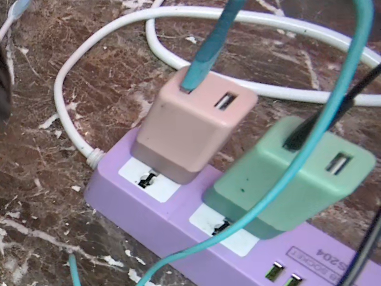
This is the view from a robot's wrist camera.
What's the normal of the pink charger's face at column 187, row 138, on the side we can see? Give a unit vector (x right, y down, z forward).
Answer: [-0.40, 0.55, -0.73]
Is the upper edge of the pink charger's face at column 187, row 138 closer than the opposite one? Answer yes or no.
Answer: yes
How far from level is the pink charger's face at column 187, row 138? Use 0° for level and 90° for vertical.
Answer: 89°
